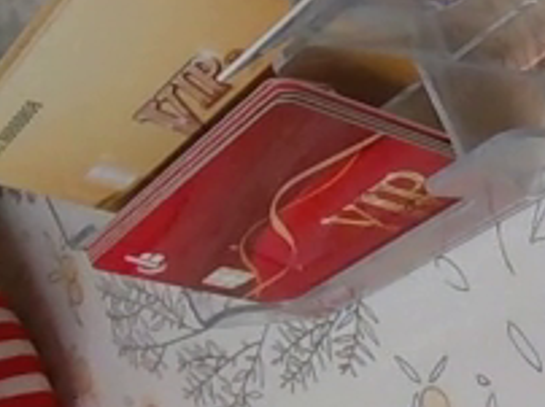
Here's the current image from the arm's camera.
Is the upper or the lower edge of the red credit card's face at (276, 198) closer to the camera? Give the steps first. Normal (right, down, forward): x=-0.07, y=0.86, z=-0.51
Result: upper
